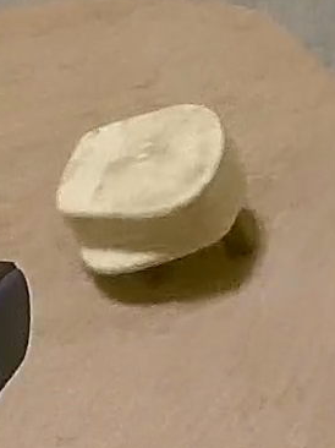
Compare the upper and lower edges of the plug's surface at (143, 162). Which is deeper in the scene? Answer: Upper
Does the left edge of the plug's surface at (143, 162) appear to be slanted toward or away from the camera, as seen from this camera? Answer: Away
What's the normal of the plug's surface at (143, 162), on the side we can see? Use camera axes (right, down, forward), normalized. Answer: x=-0.37, y=-0.62, z=-0.69
